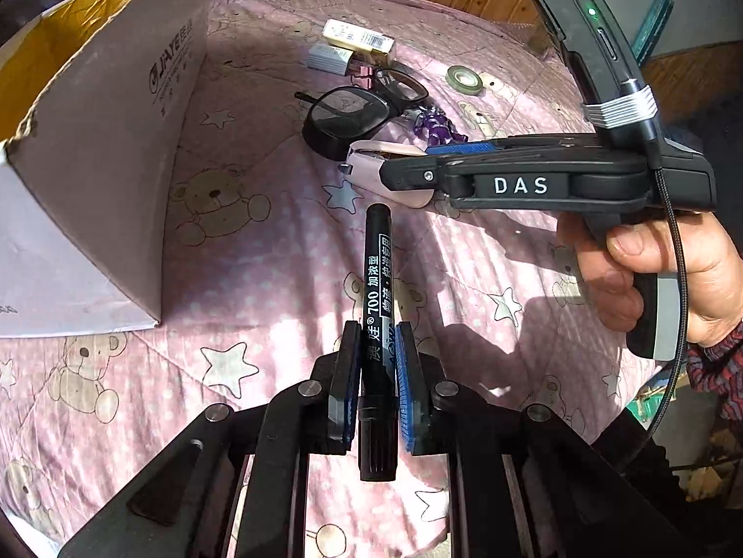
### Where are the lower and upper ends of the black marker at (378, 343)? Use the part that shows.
(377, 481) and (378, 204)

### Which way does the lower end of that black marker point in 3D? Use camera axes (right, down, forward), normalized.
x=-0.02, y=0.83, z=-0.56

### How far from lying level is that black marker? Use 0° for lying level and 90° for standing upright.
9°

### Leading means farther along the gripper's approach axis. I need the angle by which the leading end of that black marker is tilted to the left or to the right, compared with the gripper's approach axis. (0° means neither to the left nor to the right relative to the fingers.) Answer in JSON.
{"direction": "right", "degrees": 1}

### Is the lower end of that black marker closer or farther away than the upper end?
closer

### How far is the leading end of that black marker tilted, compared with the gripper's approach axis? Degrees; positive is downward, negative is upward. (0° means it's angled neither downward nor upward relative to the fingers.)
-36

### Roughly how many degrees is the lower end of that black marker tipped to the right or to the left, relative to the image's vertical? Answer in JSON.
{"direction": "none", "degrees": 0}

